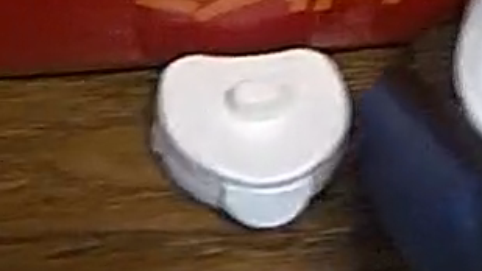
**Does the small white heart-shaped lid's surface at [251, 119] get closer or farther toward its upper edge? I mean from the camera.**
Farther

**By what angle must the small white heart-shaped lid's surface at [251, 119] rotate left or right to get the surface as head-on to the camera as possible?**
Turn it 4° left

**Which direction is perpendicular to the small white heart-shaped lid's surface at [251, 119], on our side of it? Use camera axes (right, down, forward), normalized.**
x=0.04, y=-0.55, z=-0.83

